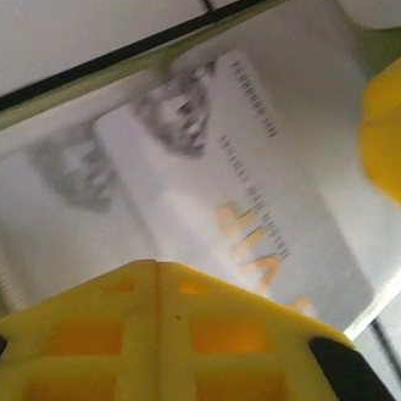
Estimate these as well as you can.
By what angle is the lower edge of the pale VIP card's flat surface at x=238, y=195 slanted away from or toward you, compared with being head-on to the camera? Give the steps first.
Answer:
Normal (right, down, forward): (0.46, -0.08, -0.88)
Result: toward by 6 degrees
